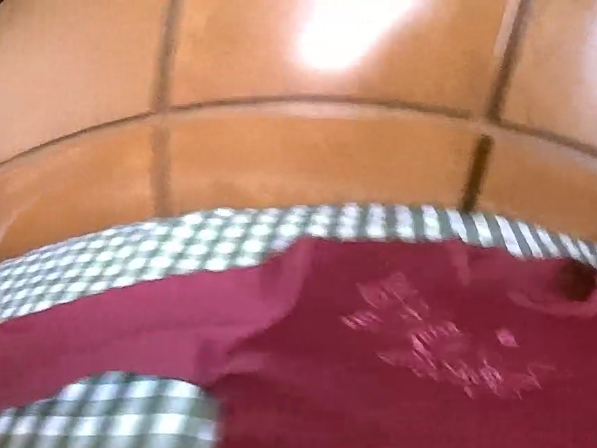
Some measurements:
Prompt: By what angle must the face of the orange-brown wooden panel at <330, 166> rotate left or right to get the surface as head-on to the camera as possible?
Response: Turn it 7 deg right

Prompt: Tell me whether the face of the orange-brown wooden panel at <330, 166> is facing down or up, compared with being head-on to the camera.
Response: Down

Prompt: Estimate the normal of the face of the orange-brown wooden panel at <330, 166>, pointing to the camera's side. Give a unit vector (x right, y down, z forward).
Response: (-0.17, 0.30, -0.94)

